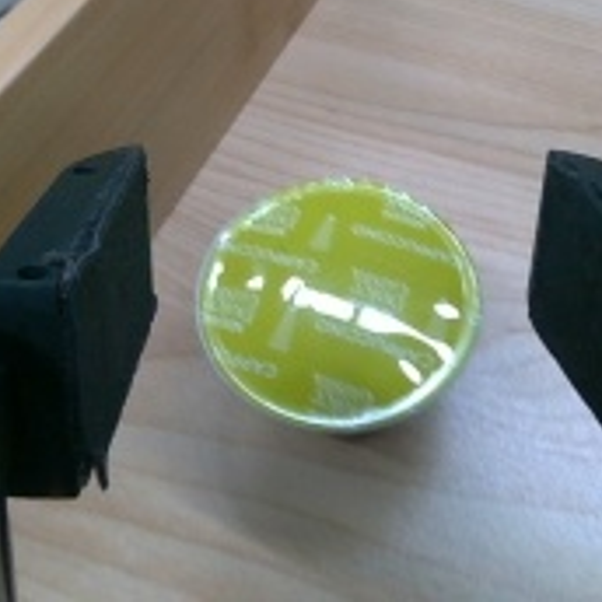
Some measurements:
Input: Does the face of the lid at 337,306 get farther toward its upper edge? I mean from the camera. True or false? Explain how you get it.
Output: Normal (right, down, forward): [-0.06, -0.44, -0.89]
Result: true
